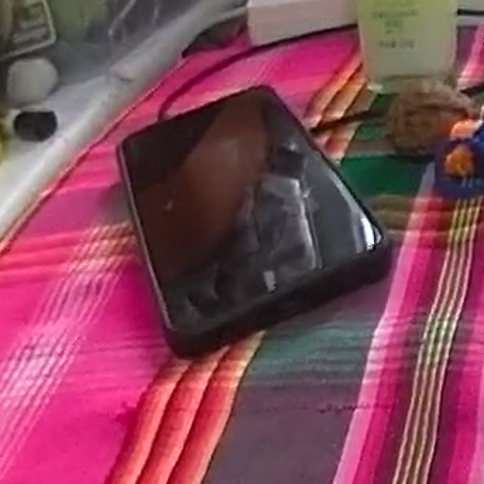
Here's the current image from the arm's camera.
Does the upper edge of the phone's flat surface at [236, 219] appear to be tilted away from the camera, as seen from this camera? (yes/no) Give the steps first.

Normal (right, down, forward): [-0.26, -0.81, -0.52]
Result: Yes

